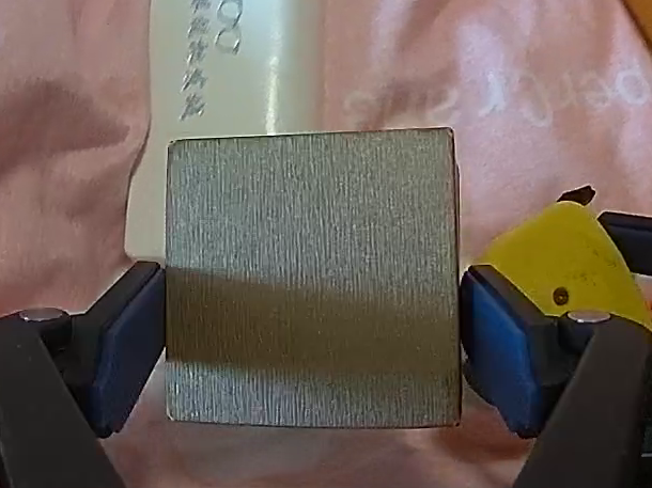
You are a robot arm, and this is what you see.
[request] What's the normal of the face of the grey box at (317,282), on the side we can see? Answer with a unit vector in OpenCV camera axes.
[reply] x=-0.18, y=-0.09, z=-0.98
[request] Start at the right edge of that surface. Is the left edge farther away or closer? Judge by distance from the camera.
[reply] farther away
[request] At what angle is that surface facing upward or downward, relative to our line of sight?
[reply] 3 degrees upward
